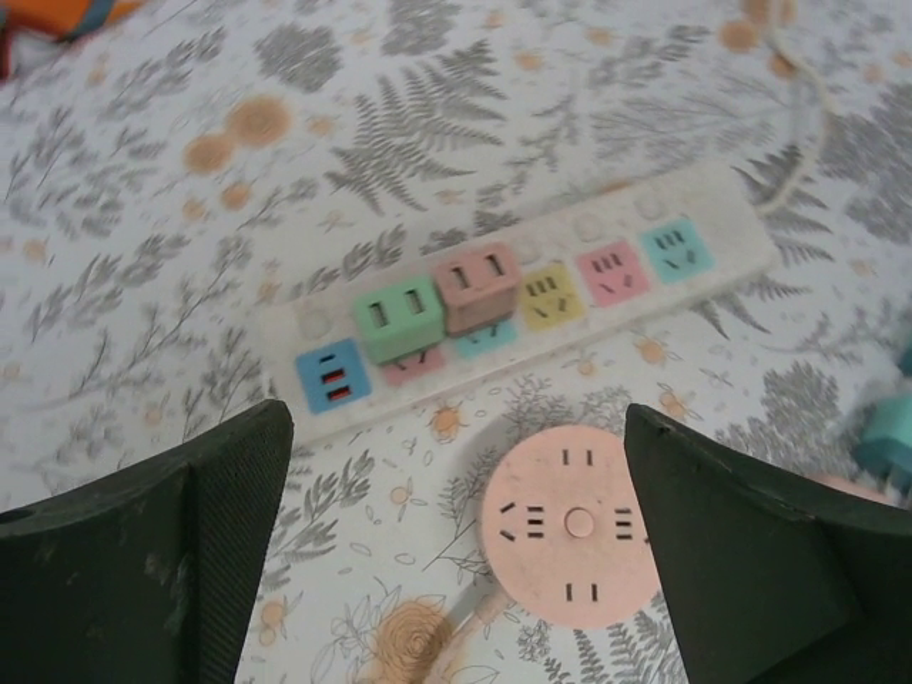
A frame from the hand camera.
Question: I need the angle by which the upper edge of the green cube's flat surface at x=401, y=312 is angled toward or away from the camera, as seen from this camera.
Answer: 22 deg away

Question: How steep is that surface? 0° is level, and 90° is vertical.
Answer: 3 deg

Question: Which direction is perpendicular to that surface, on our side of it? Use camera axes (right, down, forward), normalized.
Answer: (0.02, -0.33, -0.95)

